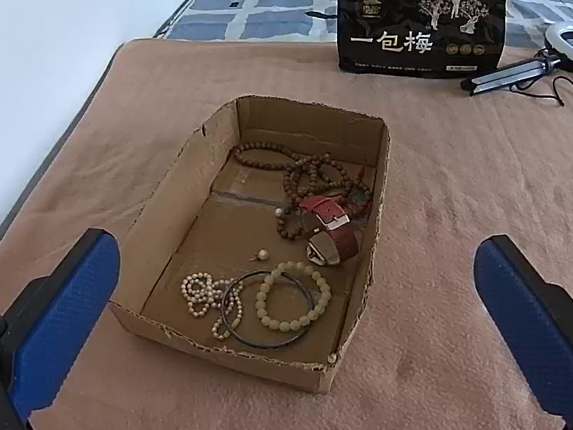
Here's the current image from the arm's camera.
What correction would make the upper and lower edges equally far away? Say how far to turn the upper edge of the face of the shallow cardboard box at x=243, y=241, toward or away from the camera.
turn it 38° toward the camera

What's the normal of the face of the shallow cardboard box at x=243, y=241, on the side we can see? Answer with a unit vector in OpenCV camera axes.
(-0.03, -0.66, -0.75)

